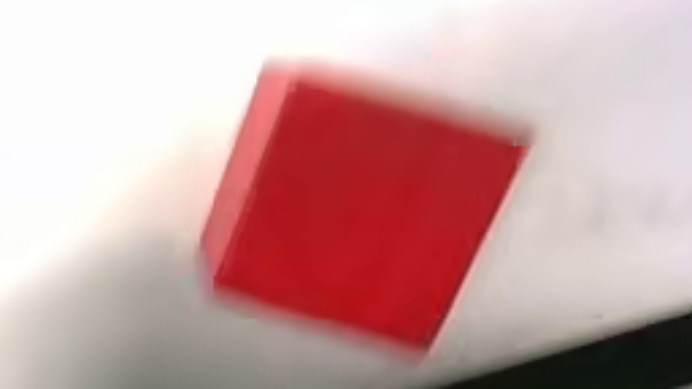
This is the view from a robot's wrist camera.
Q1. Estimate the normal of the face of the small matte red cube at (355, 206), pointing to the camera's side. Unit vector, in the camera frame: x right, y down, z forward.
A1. (0.21, 0.12, -0.97)

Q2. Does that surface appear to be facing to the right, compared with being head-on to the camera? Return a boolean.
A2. True

